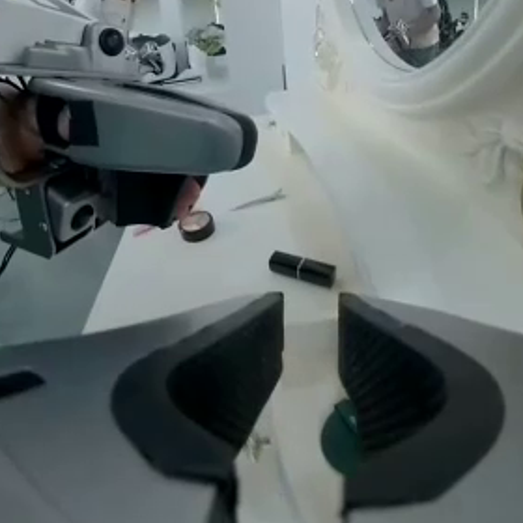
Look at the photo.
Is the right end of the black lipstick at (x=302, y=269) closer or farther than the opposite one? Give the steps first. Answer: Ends: right (x=335, y=278); left (x=269, y=259)
Axis, left to right (right, down, forward): x=0.87, y=0.28, z=-0.40
Result: Closer.
